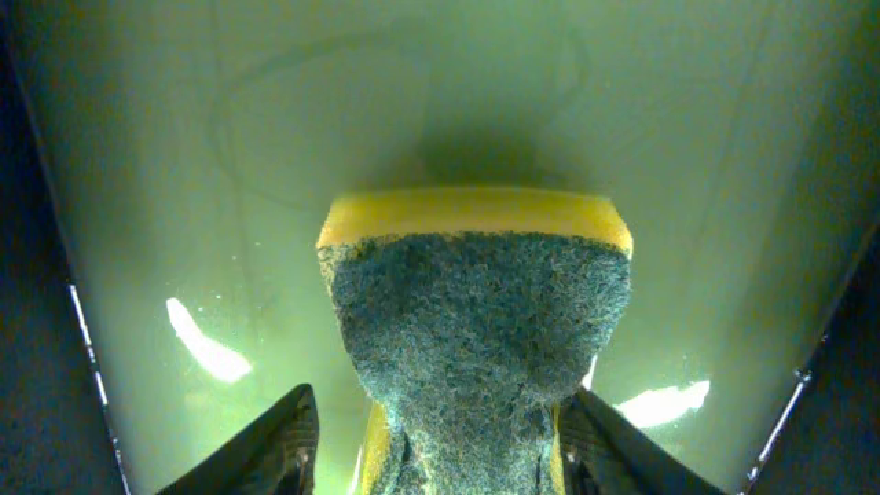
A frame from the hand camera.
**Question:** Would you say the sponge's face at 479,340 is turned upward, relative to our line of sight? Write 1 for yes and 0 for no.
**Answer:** 0

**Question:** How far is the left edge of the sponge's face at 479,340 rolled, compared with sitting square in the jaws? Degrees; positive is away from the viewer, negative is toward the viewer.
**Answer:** -1

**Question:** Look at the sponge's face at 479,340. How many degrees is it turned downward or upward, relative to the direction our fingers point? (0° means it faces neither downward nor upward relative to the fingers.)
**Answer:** upward by 1°

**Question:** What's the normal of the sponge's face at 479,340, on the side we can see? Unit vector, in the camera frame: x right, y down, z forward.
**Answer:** [0.00, 0.42, -0.91]

